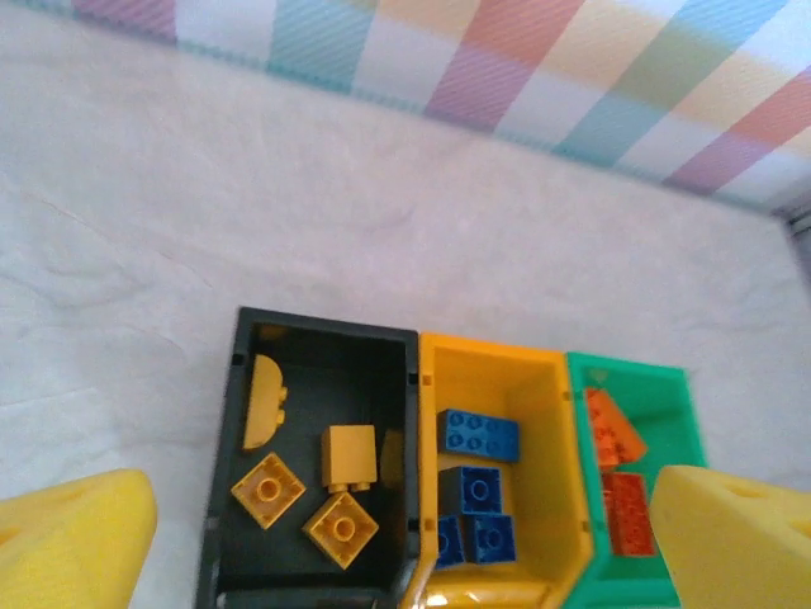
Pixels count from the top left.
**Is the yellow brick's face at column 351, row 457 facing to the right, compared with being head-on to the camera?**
Yep

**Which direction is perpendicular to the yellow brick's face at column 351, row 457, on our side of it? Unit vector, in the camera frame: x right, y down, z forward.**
x=0.32, y=-0.40, z=-0.86

